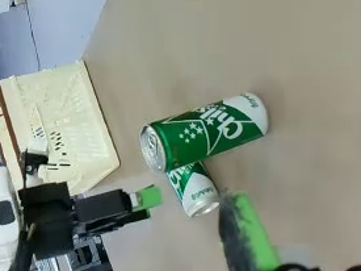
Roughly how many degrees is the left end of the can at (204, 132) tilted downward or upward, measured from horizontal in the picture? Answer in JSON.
{"direction": "down", "degrees": 19}
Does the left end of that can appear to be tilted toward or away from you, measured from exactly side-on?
Toward
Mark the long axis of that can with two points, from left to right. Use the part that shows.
(143, 153) and (266, 110)
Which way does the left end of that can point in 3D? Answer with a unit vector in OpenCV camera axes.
[-0.84, 0.28, -0.46]
